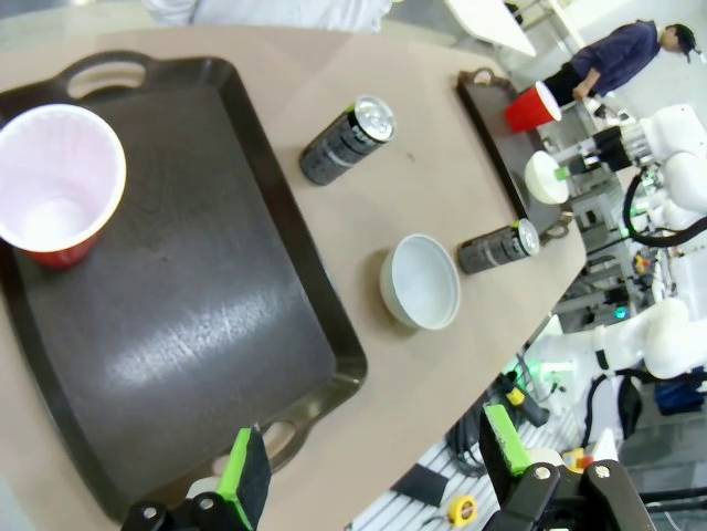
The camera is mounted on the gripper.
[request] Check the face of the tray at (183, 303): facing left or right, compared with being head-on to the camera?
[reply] right
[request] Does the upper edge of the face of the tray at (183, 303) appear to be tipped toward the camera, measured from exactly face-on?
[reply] no
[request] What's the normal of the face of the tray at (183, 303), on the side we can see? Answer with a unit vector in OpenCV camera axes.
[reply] (0.60, -0.26, -0.76)
